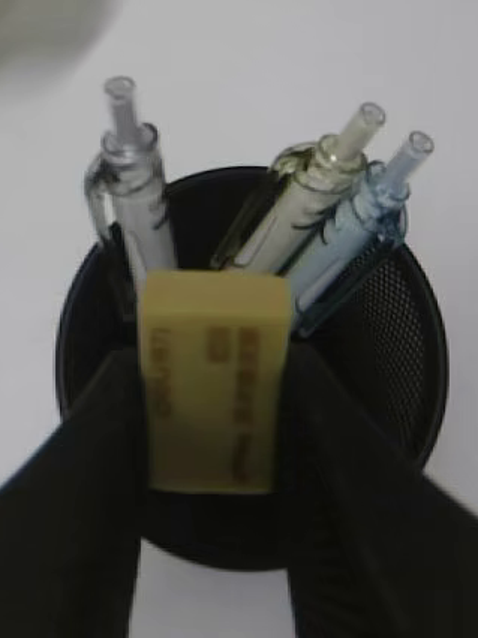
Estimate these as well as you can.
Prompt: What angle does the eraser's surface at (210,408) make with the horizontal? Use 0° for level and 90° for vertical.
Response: 39 degrees.

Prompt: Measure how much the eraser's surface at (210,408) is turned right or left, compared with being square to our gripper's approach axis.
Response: 5 degrees left.

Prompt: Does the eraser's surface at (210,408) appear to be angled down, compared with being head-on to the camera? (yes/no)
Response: Yes.

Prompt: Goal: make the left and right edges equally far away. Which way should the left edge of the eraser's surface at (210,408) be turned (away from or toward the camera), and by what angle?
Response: Turn it 5 degrees toward the camera.

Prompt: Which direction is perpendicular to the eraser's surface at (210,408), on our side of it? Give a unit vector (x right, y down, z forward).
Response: x=-0.04, y=0.49, z=-0.87

